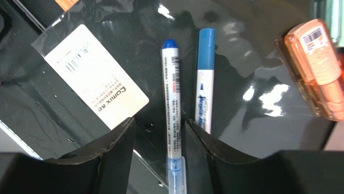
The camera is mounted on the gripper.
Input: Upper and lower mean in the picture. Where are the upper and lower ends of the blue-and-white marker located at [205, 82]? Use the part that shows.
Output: [207, 28] and [202, 132]
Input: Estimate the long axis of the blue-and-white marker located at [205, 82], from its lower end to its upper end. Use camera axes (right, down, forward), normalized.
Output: x=0.03, y=-0.99, z=-0.10
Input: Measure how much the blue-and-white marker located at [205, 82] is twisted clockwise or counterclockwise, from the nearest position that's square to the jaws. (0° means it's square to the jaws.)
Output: clockwise by 2 degrees
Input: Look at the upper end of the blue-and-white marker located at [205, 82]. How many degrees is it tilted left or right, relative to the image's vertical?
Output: right by 3 degrees
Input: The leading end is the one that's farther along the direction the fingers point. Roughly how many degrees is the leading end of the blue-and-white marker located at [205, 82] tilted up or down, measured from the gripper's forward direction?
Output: up by 47 degrees
